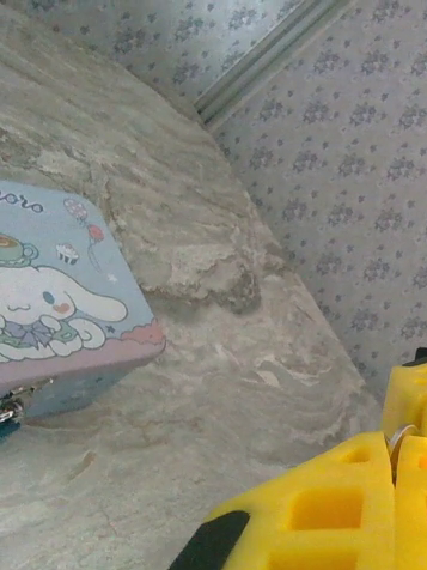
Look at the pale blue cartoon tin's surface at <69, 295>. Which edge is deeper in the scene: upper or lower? The upper edge.
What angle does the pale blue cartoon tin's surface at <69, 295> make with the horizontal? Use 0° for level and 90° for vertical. 1 degree.
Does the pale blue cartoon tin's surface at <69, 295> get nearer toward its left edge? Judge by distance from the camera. Yes.
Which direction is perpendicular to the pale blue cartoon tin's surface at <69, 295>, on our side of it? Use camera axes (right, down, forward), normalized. x=0.67, y=-0.55, z=-0.50
